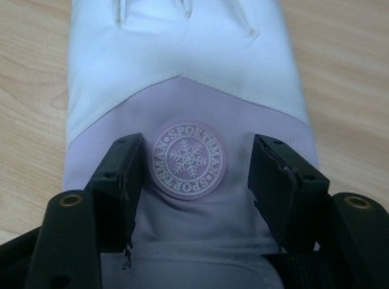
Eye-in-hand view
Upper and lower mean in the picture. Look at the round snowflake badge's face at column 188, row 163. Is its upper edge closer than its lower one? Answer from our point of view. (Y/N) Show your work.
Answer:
Normal (right, down, forward): x=0.11, y=-0.21, z=-0.97
Result: N
